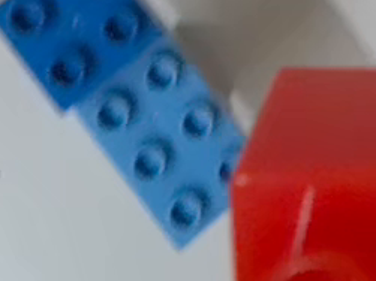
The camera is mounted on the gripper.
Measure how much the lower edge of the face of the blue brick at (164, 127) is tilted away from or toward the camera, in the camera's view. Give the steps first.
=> Normal (right, down, forward): x=0.03, y=0.29, z=-0.96
Result: Away by 16 degrees.
